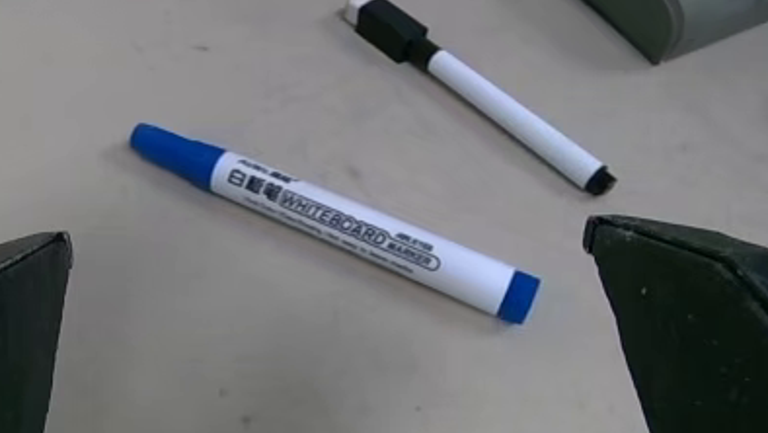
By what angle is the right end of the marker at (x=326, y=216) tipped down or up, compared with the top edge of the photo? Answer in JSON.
{"direction": "down", "degrees": 24}
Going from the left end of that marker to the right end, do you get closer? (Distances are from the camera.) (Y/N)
Y
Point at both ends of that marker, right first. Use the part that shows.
(x=530, y=305) and (x=133, y=132)
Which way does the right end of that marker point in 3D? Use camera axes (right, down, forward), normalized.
x=0.91, y=0.39, z=-0.16
